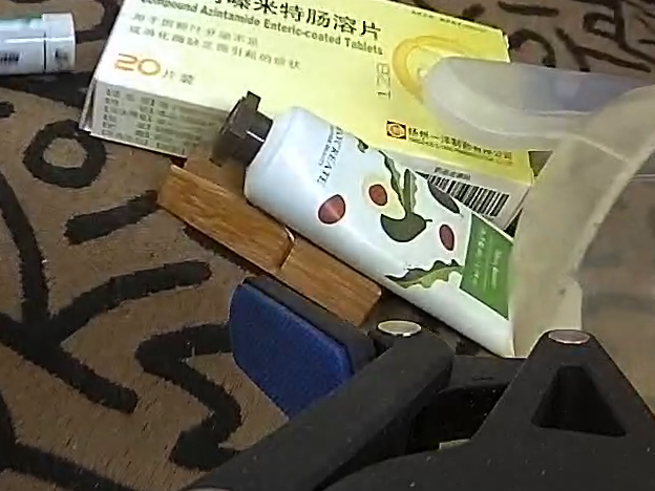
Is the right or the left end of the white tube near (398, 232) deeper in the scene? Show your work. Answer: Ends: right (531, 328); left (261, 138)
Axis, left to right (right, down, forward): (0.81, 0.54, 0.24)
Result: right
